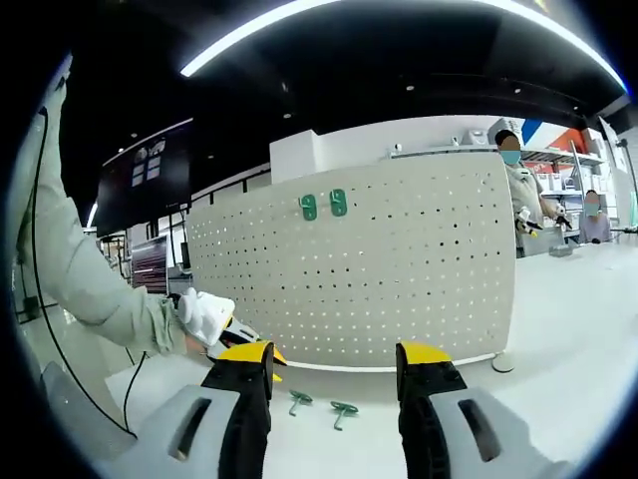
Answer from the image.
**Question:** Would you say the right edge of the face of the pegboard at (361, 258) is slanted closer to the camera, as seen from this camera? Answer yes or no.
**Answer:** yes

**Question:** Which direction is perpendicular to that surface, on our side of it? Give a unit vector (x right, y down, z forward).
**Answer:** (-0.35, 0.07, -0.93)

